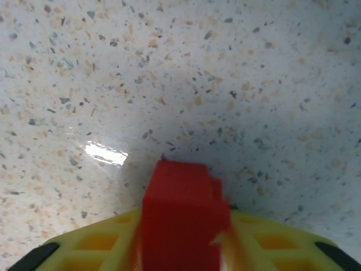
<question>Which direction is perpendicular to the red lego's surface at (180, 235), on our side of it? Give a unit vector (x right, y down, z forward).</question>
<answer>(-0.06, 0.24, -0.97)</answer>
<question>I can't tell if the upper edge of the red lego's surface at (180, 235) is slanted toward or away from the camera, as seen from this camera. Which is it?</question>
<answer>Toward</answer>
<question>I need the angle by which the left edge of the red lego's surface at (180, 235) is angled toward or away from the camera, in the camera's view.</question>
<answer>4 deg away</answer>
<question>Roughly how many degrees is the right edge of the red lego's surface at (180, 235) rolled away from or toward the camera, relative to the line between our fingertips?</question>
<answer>3 deg toward</answer>
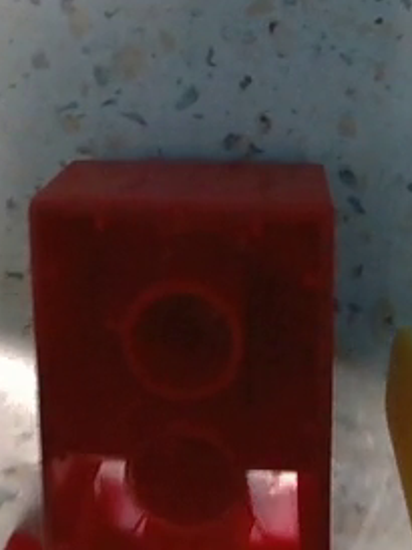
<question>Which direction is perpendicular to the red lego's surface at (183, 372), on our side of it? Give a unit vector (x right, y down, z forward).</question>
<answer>(-0.08, 0.36, -0.93)</answer>
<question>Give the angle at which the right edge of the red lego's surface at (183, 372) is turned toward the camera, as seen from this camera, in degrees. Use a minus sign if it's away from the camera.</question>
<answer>7</answer>
